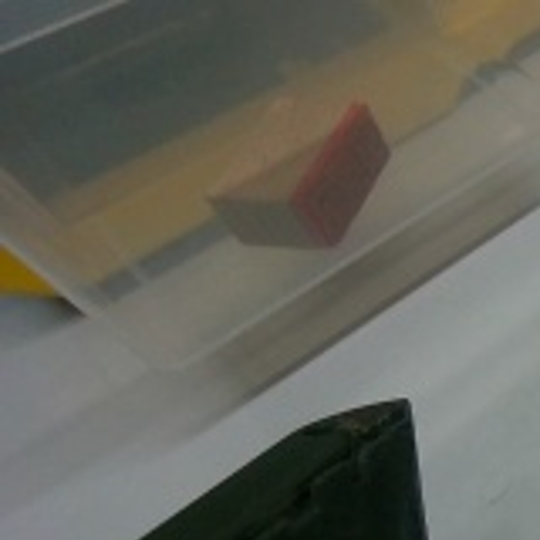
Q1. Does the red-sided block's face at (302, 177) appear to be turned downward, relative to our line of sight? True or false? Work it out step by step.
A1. Normal (right, down, forward): x=0.43, y=0.49, z=-0.76
Result: True.

